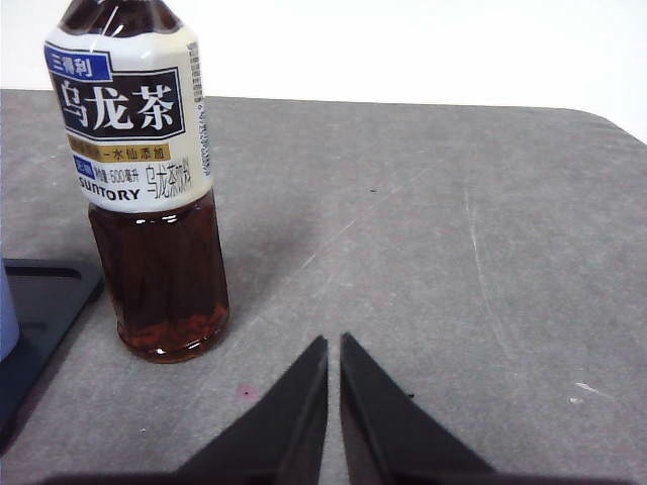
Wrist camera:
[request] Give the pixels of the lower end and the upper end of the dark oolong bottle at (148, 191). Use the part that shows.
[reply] (182, 360) and (109, 0)
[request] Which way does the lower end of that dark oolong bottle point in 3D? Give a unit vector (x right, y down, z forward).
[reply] x=-0.04, y=0.83, z=0.56
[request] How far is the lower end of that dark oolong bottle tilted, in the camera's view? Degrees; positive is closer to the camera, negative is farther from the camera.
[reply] -31
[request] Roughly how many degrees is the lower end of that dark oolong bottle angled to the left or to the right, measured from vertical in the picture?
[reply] 11° to the right.
